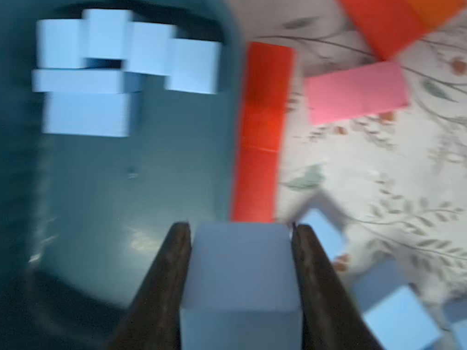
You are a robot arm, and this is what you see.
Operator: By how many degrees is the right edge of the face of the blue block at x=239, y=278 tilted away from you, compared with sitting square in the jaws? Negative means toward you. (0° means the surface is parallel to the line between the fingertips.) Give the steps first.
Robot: Normal (right, down, forward): (0.03, -0.85, -0.53)
Line between the fingertips: (1.00, 0.01, -0.03)
Result: 2
